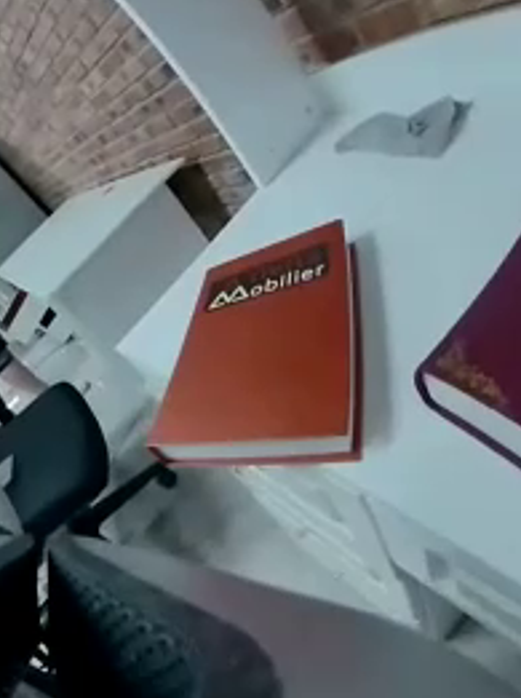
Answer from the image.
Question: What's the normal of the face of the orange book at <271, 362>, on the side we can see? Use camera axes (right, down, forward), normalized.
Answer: x=-0.43, y=-0.63, z=-0.65

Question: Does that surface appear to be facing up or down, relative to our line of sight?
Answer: Up

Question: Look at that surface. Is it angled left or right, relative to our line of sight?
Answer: Left

